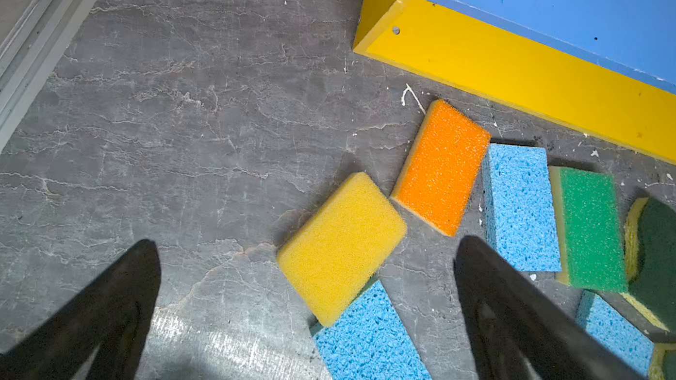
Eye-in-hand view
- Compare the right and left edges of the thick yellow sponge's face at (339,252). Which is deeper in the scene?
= the right edge
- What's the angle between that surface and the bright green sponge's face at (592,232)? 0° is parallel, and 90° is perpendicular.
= 2 degrees
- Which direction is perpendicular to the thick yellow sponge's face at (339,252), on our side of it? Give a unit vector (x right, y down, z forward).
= [0.27, 0.02, -0.96]
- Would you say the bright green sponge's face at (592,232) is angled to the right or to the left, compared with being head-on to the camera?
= to the right
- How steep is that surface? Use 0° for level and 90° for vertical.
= 1 degree
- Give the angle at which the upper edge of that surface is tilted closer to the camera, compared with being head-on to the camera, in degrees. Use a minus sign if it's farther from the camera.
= 3
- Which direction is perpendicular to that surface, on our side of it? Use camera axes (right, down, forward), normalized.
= [0.24, 0.03, -0.97]
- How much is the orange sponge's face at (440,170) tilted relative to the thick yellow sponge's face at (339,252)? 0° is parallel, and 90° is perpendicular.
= 1 degree
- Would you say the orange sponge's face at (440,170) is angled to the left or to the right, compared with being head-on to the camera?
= to the right
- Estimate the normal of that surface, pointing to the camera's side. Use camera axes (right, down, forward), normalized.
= [0.25, 0.04, -0.97]
